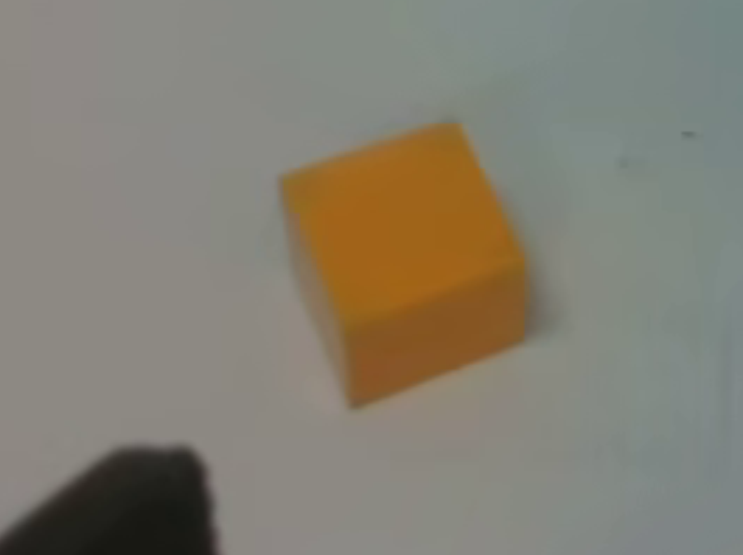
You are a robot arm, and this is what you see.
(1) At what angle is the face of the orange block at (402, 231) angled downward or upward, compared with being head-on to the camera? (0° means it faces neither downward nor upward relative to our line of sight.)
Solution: 32 degrees up
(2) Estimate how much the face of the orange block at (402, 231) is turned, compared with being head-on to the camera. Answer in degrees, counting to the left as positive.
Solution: 2
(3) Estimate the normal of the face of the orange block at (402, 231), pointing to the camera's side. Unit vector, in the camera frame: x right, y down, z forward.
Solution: x=-0.04, y=-0.50, z=-0.86
